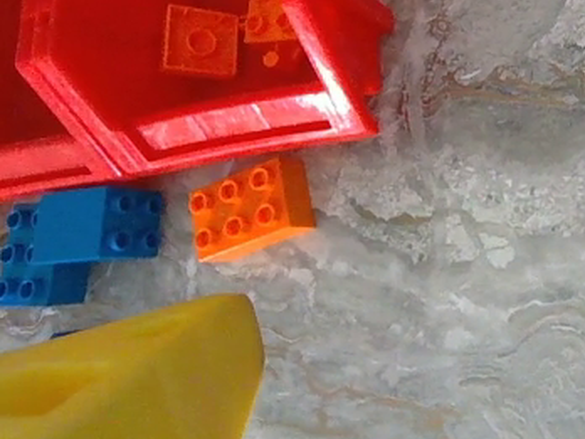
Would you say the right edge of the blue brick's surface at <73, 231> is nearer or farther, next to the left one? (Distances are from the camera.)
nearer
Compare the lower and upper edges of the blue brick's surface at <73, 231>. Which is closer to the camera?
lower
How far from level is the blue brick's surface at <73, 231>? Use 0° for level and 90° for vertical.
1°
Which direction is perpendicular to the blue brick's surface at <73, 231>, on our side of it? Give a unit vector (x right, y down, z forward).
x=-0.58, y=-0.07, z=-0.81
